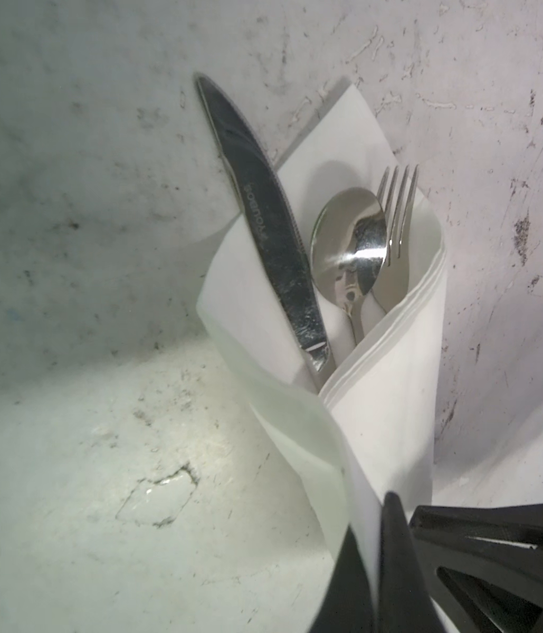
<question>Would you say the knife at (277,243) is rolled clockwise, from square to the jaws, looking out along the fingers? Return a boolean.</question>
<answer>False</answer>
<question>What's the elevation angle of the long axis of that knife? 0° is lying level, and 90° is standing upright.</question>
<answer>4°</answer>
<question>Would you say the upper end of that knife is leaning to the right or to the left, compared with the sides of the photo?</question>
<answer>Left</answer>
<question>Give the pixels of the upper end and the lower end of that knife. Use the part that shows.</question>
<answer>(211,69) and (330,383)</answer>
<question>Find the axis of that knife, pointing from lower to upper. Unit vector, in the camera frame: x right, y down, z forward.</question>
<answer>x=-0.38, y=-0.89, z=-0.26</answer>
